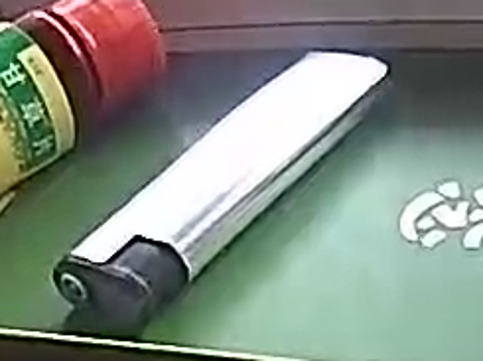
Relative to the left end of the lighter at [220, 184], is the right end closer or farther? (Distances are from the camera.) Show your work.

Ends: right [372, 49]; left [73, 324]
Axis, left to right (right, down, forward): (0.59, -0.55, 0.59)
Result: farther

